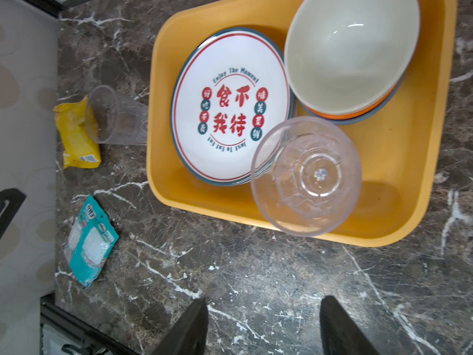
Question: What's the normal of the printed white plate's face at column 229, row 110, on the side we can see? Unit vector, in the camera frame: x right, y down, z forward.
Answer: [-0.52, -0.02, -0.85]

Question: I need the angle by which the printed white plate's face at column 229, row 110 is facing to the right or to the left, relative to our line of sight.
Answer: 34° left

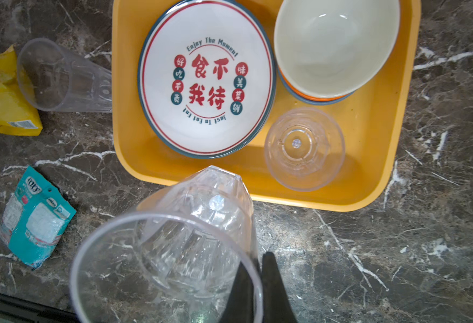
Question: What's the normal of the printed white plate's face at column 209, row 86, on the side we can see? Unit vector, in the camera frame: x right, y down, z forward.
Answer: [-0.29, 0.11, -0.95]

